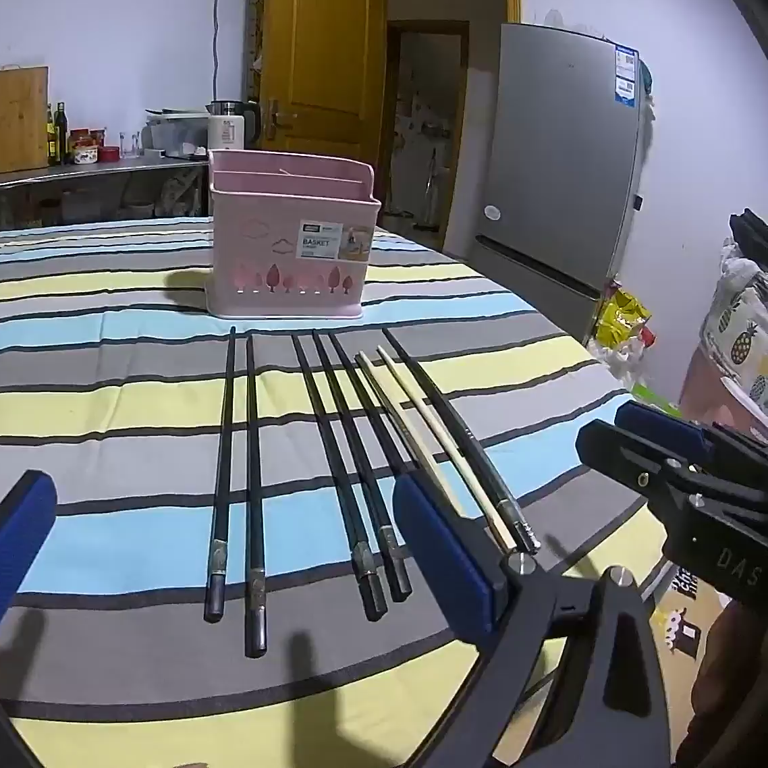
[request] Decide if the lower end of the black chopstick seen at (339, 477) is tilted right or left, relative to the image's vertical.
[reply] Right
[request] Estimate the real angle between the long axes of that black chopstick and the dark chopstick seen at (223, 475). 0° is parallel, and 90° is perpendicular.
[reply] 4°
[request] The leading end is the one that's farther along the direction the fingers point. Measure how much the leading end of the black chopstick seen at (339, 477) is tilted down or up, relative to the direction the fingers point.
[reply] Up by 17°
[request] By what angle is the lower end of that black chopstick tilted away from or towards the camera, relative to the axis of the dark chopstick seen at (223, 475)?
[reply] Away from the camera by 1°
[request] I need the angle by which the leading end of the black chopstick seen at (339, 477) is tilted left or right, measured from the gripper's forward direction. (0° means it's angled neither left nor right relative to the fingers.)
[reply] Left by 1°
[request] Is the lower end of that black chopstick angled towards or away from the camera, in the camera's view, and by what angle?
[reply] Towards the camera by 45°
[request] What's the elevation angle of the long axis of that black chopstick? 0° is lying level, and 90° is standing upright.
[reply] 1°
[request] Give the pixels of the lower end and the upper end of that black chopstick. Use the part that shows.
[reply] (377, 620) and (293, 333)
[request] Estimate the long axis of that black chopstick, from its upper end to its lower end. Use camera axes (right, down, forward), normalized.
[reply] x=0.33, y=0.59, z=-0.74
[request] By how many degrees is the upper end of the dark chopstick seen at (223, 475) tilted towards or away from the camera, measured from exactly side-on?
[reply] Away from the camera by 48°
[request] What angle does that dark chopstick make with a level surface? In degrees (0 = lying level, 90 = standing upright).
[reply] 1°
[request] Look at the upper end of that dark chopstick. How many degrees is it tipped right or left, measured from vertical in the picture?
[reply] Right by 4°
